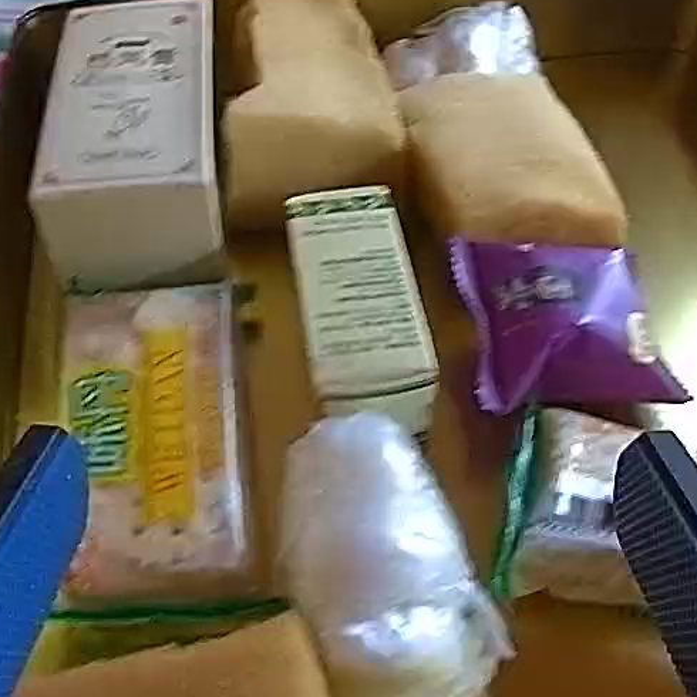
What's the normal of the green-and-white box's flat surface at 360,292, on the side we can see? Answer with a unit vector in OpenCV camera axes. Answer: [-0.01, -0.62, -0.78]
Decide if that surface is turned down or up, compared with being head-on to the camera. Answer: Up
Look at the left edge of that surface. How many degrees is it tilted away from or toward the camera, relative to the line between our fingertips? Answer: 1 degree away
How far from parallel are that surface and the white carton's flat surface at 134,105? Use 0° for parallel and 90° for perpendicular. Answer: 4 degrees
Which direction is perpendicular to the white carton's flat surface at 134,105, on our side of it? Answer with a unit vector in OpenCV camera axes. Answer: [0.02, -0.57, -0.82]
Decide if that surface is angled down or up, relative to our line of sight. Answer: Up
